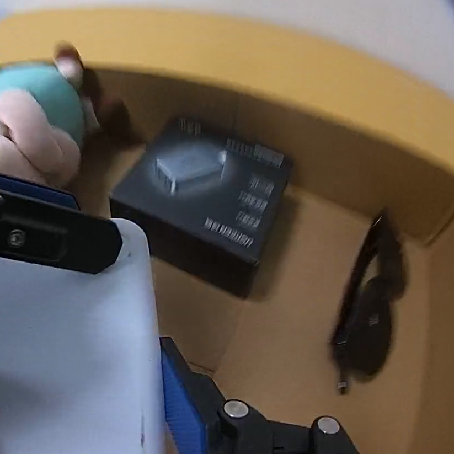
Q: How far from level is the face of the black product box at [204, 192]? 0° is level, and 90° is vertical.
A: 3°
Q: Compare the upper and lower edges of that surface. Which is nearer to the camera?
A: Lower
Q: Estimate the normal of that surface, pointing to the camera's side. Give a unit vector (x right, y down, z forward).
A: (0.17, -0.58, -0.80)
